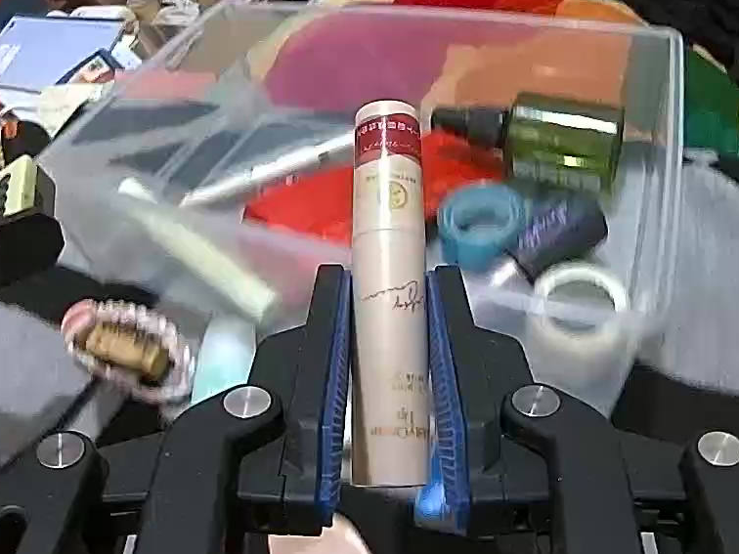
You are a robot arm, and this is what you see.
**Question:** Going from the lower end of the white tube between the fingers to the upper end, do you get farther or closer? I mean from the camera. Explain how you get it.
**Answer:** Ends: upper (386, 100); lower (390, 485)
Axis, lower to upper (right, down, forward): [0.00, -0.96, 0.29]
Result: farther

